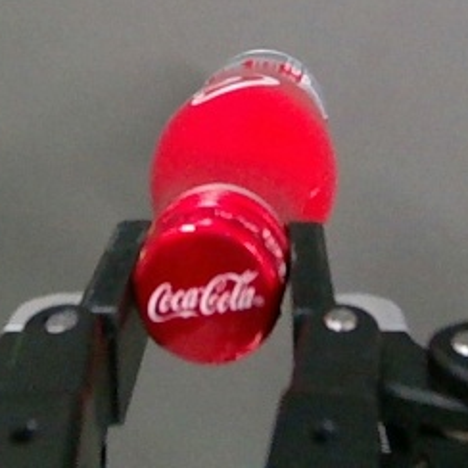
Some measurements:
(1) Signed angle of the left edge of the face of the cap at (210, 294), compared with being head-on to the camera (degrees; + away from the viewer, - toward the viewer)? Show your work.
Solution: Normal (right, down, forward): (-0.04, 0.40, -0.92)
Result: 4
